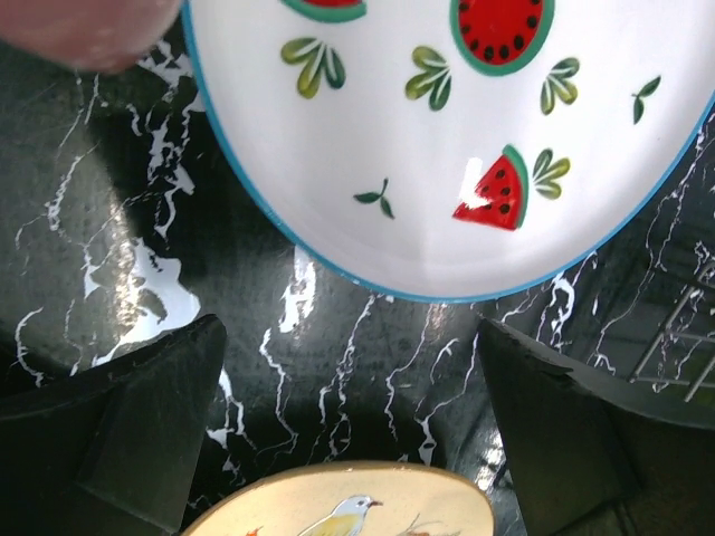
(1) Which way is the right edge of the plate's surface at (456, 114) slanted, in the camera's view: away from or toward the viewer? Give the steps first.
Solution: Normal (right, down, forward): [0.30, 0.37, -0.88]
Result: away
